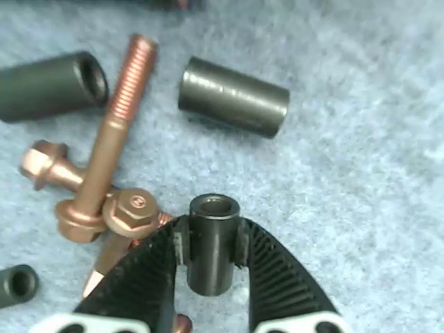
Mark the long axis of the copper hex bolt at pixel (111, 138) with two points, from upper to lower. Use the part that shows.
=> (149, 39) and (72, 241)
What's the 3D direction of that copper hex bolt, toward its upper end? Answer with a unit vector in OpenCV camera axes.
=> x=0.43, y=-0.87, z=-0.26
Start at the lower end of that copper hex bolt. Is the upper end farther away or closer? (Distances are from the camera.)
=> Closer.
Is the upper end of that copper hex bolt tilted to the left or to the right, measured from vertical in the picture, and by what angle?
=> 21° right.
